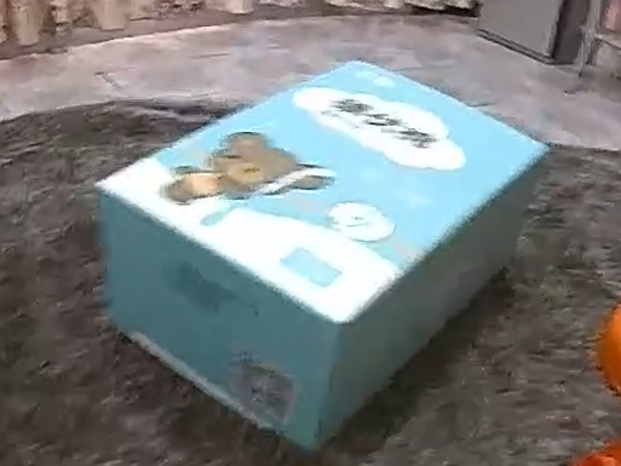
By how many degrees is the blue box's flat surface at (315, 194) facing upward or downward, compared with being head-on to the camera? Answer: 55° upward
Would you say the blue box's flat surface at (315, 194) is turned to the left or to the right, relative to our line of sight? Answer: to the right
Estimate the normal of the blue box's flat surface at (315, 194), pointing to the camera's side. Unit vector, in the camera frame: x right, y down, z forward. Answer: [0.14, -0.78, -0.62]
